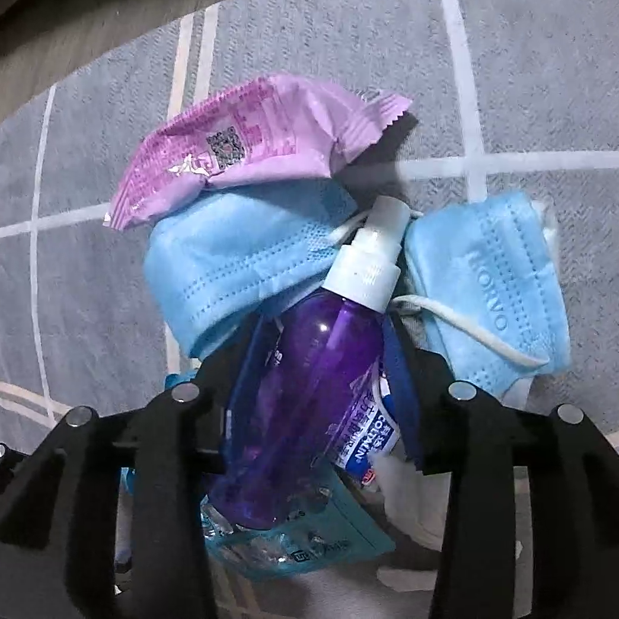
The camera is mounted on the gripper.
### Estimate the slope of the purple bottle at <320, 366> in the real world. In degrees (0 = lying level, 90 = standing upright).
11°

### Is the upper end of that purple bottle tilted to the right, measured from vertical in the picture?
yes

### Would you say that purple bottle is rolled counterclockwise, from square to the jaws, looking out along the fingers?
no

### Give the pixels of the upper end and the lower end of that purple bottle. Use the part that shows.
<393, 198> and <240, 527>

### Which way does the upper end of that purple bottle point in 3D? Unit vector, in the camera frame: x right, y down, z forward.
[0.41, -0.91, -0.03]

